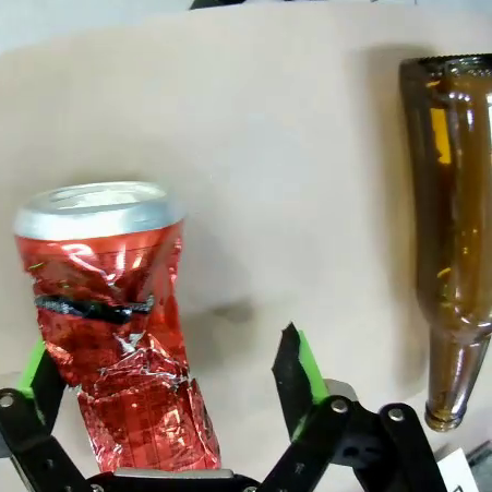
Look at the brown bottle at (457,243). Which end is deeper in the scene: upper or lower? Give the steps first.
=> Ends: upper (426,57); lower (444,431)
Axis, lower to upper (right, down, forward): (-0.27, -0.89, -0.37)
Result: the lower end
